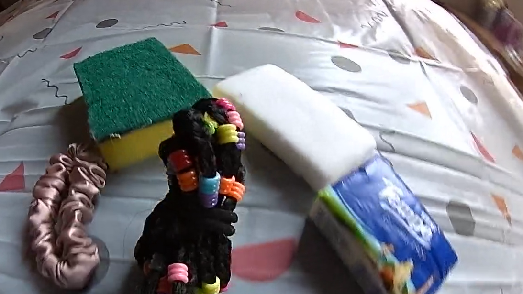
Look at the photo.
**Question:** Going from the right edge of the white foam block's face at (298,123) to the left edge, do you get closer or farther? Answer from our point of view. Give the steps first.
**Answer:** Normal (right, down, forward): (0.11, -0.69, -0.72)
Result: Closer.

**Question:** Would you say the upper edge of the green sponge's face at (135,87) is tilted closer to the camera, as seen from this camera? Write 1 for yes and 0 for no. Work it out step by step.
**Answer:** Normal (right, down, forward): (0.15, -0.68, -0.72)
Result: 0

